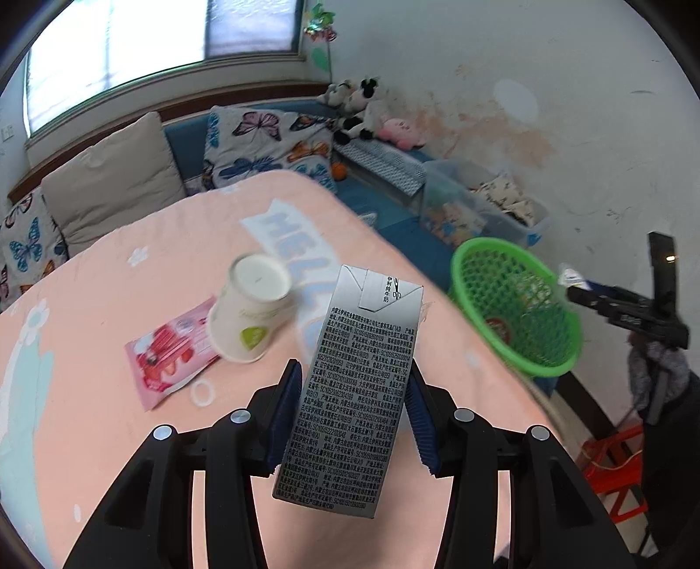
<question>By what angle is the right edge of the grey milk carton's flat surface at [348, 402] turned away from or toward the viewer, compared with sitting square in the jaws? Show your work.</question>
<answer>Normal (right, down, forward): [0.06, -0.50, -0.86]
Line between the fingertips: [1.00, 0.01, 0.01]
Result: 3 degrees away</answer>
